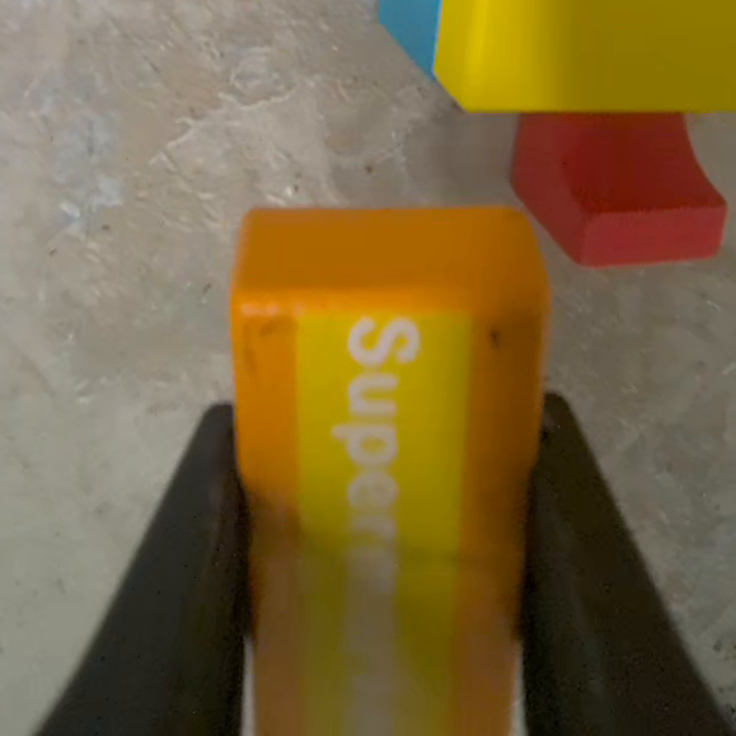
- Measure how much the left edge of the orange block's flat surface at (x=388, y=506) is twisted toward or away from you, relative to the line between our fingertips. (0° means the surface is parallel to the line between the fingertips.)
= 1° toward.
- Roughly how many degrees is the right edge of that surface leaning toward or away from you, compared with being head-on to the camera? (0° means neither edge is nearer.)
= 4° away.
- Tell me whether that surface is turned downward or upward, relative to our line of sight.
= Down.
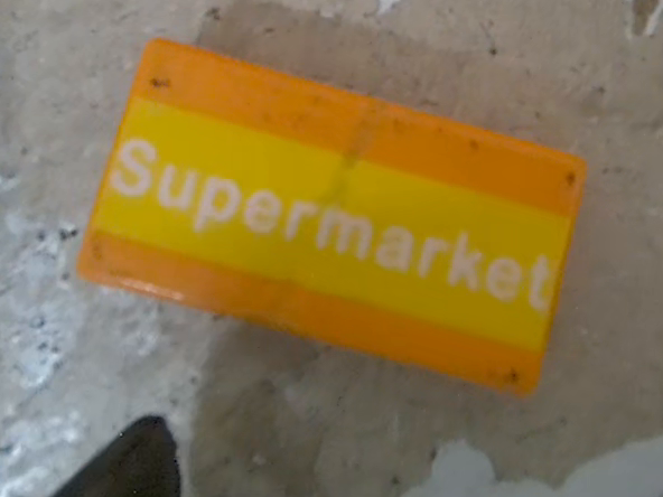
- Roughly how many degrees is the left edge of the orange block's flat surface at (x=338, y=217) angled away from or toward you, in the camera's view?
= 8° away.
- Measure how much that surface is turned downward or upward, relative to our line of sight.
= 6° down.
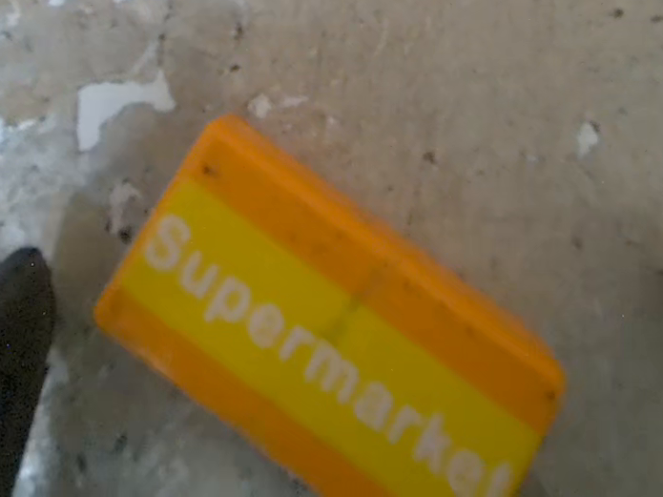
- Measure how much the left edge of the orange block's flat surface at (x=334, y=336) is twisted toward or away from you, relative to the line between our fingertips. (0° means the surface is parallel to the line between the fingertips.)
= 1° away.
